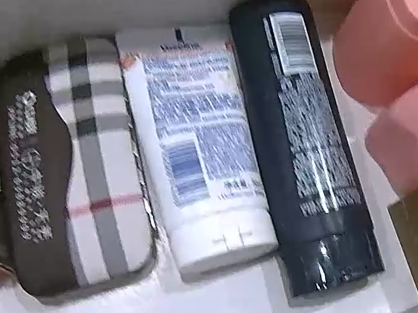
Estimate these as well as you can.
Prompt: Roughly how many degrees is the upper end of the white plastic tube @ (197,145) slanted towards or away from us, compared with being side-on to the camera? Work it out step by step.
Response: Ends: upper (173,21); lower (229,267)
Axis, lower to upper (right, down, forward): x=-0.22, y=-0.86, z=0.47
Result: 31 degrees away

